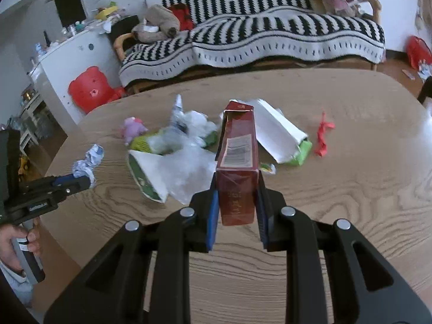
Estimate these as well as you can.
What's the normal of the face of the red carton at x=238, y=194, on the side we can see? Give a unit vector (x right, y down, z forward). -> [-0.14, 0.45, -0.88]
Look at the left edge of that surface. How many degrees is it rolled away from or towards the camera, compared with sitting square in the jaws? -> 2° away from the camera
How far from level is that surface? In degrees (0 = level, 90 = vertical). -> 63°
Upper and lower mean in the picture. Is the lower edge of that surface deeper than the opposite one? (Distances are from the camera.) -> yes
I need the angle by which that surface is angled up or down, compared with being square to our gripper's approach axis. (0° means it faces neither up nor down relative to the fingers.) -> 3° down
